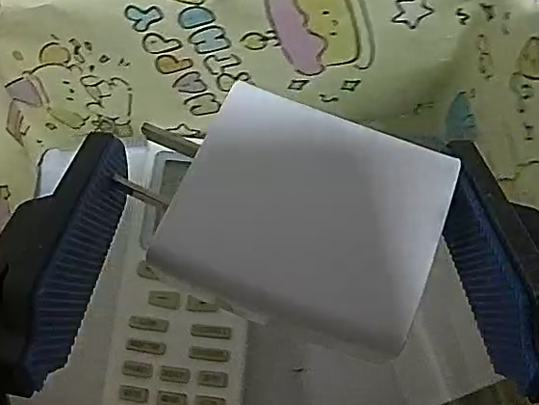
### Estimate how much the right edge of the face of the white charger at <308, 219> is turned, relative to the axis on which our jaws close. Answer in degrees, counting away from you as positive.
1

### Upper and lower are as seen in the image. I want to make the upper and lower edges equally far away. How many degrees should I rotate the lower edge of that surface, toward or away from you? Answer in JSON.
{"turn": "away", "degrees": 19}

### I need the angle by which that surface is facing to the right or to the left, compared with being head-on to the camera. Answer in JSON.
{"direction": "right", "degrees": 5}

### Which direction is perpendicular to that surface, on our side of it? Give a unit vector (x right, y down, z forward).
[0.03, -0.35, -0.94]

